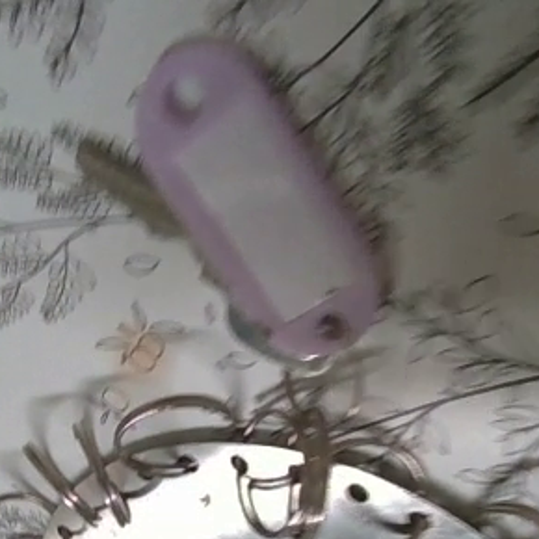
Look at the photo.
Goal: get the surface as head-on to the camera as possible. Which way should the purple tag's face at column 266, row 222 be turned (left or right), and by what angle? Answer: turn it right by 27°
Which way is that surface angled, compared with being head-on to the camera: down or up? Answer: down
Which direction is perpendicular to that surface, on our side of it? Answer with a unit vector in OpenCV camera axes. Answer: x=-0.44, y=0.27, z=-0.85
